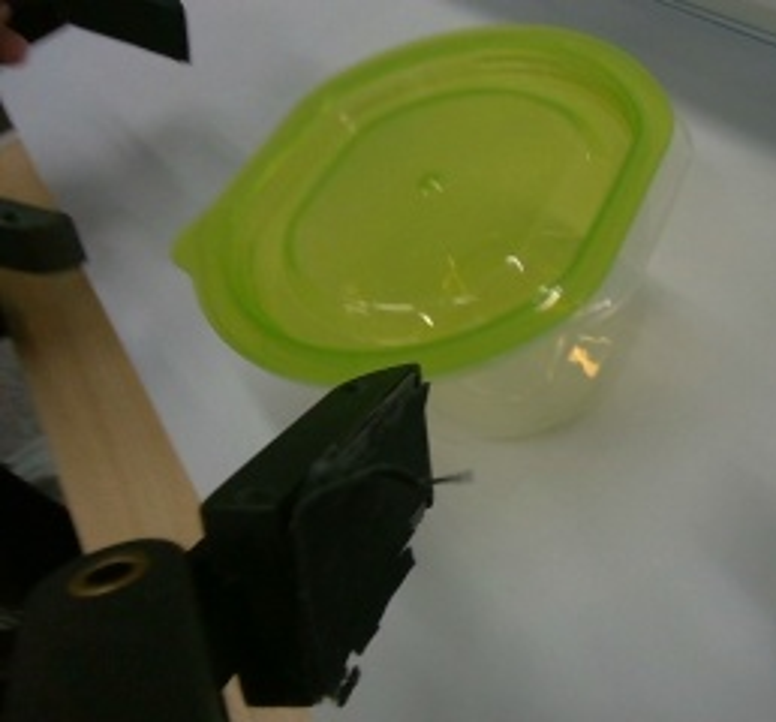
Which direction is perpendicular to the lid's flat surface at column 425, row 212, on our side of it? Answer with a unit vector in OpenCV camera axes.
(-0.45, -0.48, -0.75)
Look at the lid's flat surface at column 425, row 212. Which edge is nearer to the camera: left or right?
The right edge.
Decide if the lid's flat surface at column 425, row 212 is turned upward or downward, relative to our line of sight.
Upward.
